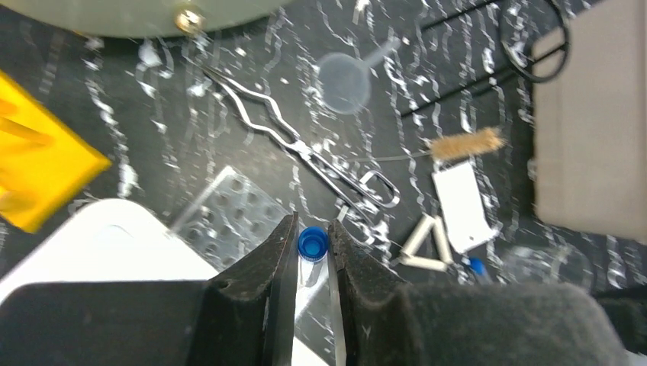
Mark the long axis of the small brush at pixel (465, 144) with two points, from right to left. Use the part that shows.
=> (504, 137) and (429, 151)
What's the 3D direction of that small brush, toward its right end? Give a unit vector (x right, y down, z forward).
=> x=0.95, y=-0.19, z=0.26
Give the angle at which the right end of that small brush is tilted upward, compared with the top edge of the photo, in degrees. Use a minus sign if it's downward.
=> 11
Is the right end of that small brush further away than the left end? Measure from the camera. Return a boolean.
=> true
